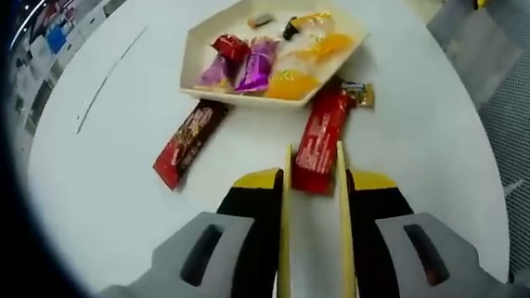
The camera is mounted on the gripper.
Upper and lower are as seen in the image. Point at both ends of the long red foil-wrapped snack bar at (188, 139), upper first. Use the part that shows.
(218, 98) and (162, 182)
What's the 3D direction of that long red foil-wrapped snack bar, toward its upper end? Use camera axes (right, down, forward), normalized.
[0.49, -0.84, 0.22]
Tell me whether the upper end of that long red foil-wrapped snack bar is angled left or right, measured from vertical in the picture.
right
